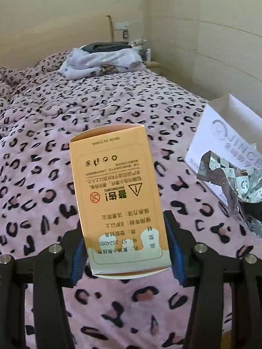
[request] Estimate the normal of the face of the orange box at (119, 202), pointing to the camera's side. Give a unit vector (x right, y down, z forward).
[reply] (-0.10, -0.12, -0.99)
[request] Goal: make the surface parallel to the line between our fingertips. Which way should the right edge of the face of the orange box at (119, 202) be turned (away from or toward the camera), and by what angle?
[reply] Turn it 8 deg away from the camera.
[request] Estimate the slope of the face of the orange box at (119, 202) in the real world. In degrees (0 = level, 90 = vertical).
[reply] 32 deg.
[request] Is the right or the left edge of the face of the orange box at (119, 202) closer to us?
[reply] The right edge.
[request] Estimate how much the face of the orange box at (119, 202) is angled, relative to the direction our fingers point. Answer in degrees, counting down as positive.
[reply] -24
